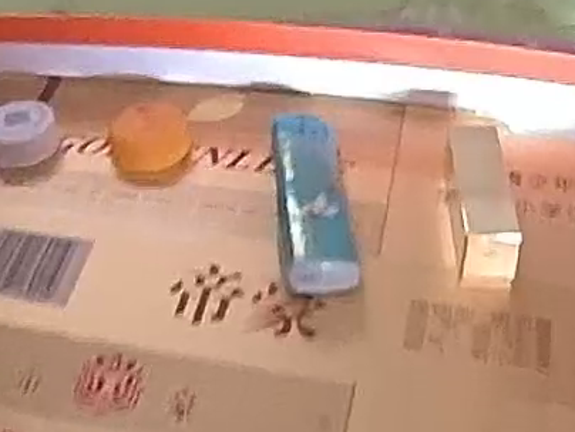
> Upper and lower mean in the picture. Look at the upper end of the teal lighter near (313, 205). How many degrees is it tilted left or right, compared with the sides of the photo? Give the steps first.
Ends: upper (300, 111); lower (325, 299)
Result: Left by 7 deg
